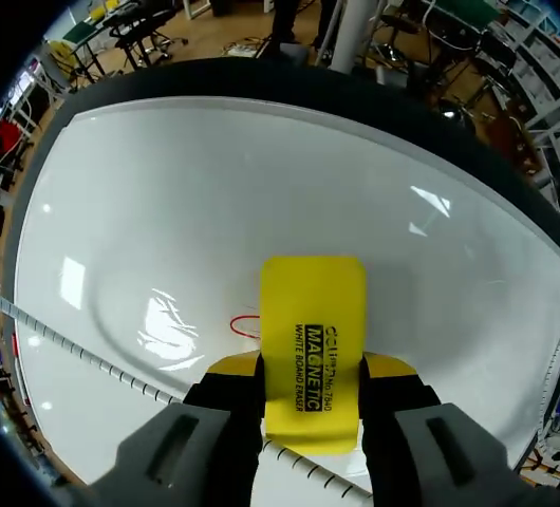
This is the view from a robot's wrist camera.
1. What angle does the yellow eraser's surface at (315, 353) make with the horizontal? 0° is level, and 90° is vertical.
6°
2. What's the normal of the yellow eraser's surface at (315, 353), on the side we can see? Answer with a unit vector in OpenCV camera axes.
(-0.13, -0.20, -0.97)
